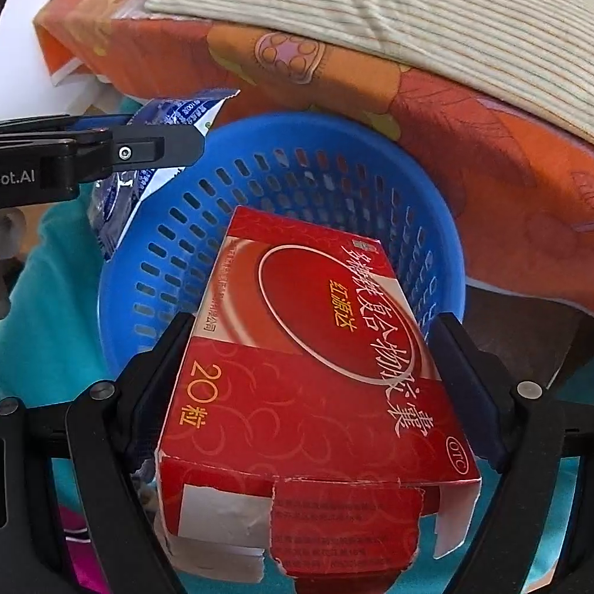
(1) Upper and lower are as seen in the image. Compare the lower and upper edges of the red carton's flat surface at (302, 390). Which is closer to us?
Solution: lower
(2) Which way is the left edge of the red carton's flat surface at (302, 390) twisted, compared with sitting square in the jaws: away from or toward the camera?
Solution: toward
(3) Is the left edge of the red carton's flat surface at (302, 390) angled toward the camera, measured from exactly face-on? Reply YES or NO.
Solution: YES
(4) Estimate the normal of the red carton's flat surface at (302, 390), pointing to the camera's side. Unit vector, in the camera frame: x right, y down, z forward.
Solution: [0.24, -0.78, -0.59]
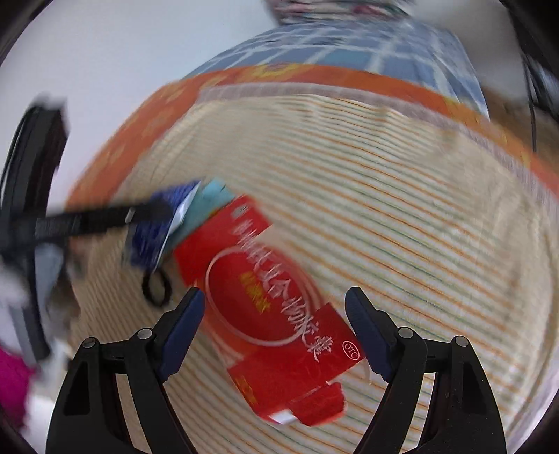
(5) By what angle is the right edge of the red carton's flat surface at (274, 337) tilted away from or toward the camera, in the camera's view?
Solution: 14 degrees toward
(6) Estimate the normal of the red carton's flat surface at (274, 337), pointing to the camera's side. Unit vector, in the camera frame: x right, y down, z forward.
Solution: [-0.21, -0.35, -0.91]
